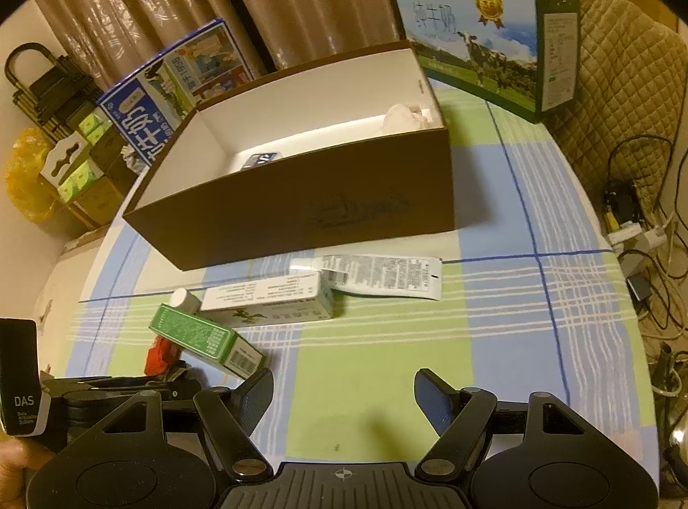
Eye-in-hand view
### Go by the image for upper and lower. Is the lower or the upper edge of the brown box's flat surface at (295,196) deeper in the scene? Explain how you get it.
Normal (right, down, forward): x=-0.05, y=0.82, z=-0.58
Result: lower

